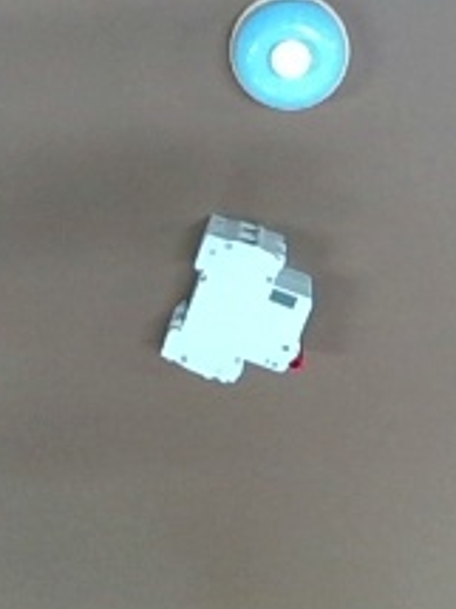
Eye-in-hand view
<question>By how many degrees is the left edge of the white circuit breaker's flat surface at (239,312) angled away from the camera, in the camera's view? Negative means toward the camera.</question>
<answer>3</answer>
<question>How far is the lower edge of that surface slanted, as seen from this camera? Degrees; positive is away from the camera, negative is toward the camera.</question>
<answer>21</answer>
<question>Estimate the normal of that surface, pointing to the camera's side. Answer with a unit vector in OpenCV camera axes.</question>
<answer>[-0.07, 0.34, -0.94]</answer>
